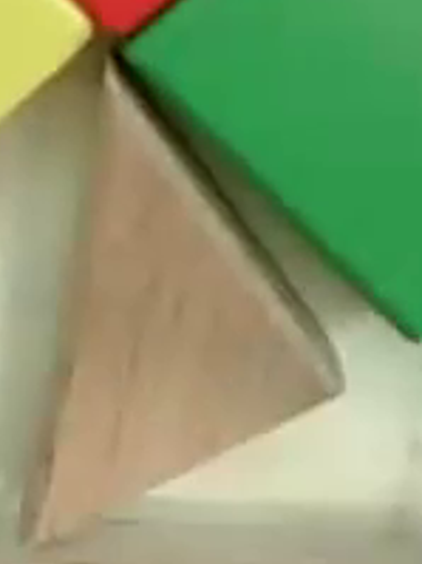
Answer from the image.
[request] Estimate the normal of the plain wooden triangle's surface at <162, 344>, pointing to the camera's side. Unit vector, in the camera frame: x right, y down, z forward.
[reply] [0.02, 0.49, -0.87]
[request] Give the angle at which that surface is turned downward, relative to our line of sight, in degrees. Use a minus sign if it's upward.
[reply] 32
